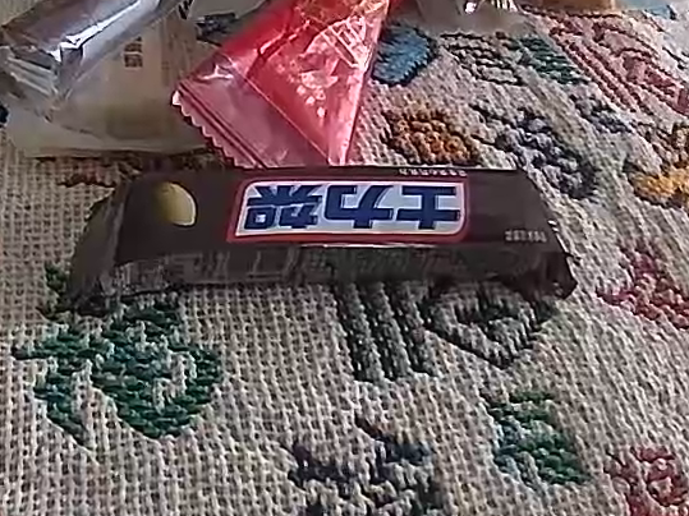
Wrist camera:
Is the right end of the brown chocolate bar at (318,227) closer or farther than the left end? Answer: farther
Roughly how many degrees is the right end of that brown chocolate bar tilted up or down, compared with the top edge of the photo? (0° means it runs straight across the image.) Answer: 2° up
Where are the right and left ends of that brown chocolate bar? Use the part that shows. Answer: (573,224) and (61,242)
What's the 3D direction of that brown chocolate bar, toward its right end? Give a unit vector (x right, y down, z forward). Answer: x=0.94, y=-0.05, z=0.32
